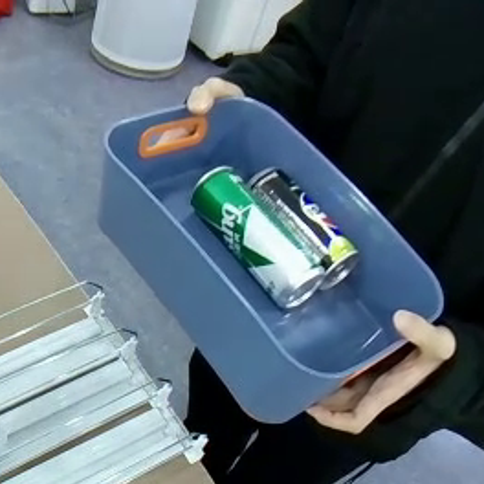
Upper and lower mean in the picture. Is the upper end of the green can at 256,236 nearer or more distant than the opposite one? More distant
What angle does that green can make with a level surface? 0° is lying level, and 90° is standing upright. 3°
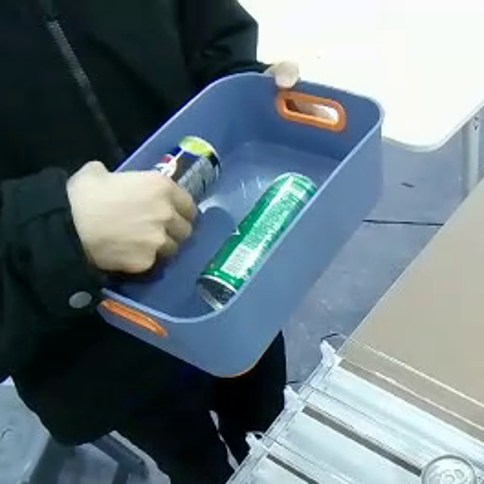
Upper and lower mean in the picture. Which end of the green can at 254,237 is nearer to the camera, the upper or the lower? The lower end
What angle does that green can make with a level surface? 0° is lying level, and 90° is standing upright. 1°
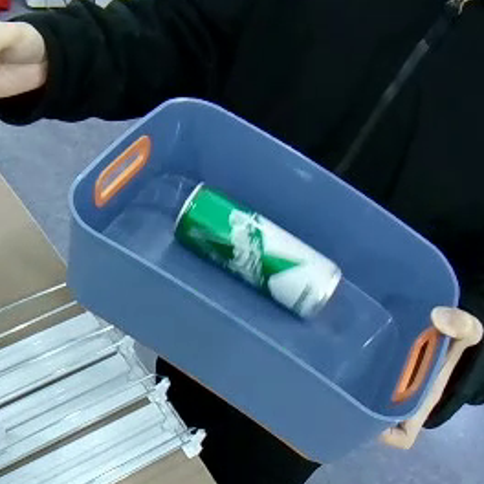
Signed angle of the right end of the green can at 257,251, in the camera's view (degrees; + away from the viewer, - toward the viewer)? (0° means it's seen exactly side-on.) -4
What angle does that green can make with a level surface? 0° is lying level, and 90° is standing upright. 0°
